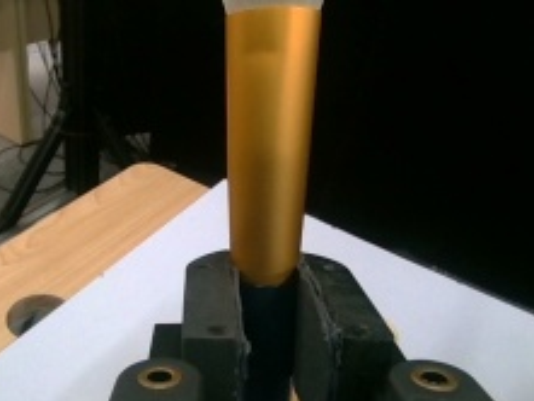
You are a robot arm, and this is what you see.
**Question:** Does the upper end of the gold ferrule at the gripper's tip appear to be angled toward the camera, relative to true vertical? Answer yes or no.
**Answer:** No

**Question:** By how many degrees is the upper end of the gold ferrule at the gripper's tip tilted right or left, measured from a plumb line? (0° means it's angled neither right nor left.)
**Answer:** 9 degrees left

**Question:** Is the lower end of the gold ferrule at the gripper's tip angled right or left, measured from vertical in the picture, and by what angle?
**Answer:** 2 degrees left

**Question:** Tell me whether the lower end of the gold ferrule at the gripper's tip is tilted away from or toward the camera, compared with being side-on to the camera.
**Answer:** Away

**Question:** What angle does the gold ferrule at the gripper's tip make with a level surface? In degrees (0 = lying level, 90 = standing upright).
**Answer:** 75 degrees

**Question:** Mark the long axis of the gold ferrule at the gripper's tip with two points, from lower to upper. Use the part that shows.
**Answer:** (265,284) and (273,6)

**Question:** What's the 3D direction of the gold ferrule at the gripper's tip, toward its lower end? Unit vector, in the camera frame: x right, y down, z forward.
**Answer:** [-0.02, 0.95, 0.32]

